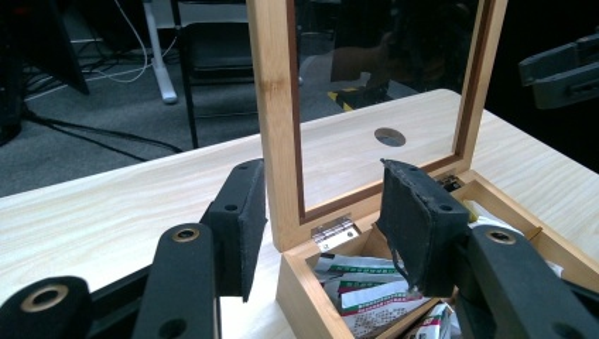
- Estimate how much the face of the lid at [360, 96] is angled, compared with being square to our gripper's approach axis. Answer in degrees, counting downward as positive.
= 8
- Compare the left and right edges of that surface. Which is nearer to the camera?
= The left edge.
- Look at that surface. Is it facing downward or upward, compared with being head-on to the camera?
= Downward.
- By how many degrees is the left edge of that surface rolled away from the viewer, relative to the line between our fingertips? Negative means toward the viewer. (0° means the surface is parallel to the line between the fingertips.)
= -33
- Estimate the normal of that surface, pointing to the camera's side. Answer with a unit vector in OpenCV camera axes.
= (0.55, 0.37, -0.75)
